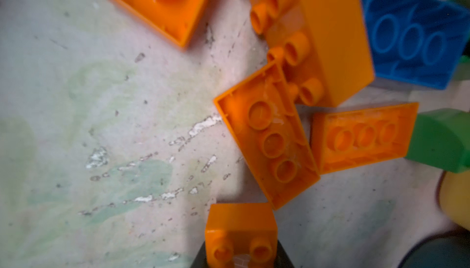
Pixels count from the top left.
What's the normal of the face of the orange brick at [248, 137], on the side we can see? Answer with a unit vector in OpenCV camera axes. x=0.23, y=0.15, z=-0.96
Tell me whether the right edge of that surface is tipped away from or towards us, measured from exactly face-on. away from us
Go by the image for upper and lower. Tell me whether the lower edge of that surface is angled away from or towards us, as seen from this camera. away from us
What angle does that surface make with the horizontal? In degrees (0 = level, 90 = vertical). 3 degrees
